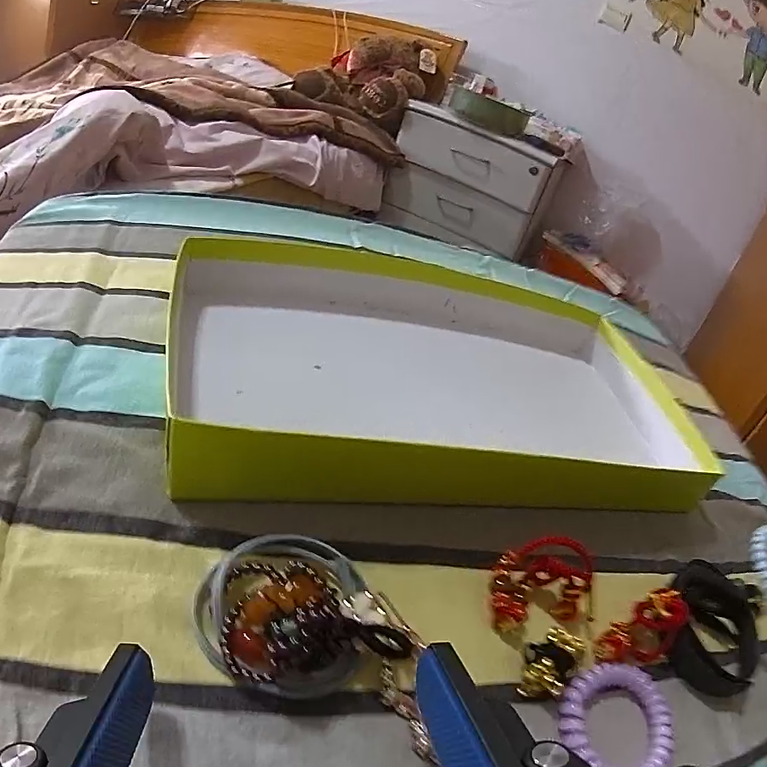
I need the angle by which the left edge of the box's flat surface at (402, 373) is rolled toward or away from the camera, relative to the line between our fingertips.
10° toward.
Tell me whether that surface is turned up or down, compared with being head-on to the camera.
Up.
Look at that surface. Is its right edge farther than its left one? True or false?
True.
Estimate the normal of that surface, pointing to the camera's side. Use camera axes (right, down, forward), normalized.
(0.31, -0.77, -0.56)
